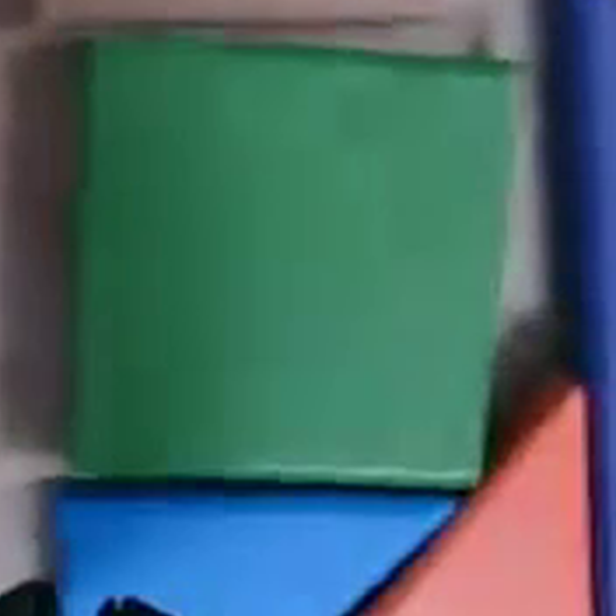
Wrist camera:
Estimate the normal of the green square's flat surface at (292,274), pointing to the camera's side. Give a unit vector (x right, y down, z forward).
[0.11, 0.16, -0.98]
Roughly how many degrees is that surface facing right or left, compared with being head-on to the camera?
Right by 6 degrees
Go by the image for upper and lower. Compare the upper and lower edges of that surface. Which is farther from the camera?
Lower
